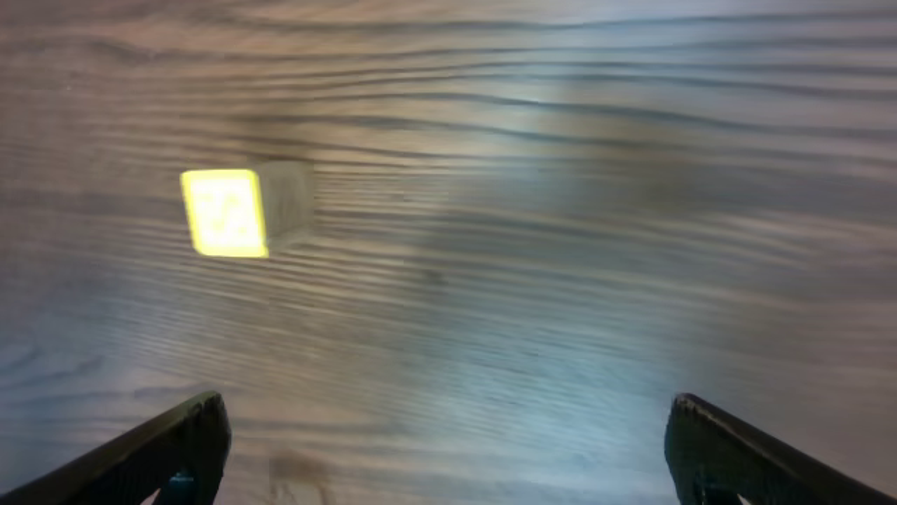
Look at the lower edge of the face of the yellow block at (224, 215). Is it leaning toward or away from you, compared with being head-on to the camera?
away
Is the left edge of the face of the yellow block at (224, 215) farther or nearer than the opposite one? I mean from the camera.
farther
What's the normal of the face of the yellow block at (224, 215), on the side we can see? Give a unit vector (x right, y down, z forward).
(-0.29, 0.28, -0.92)
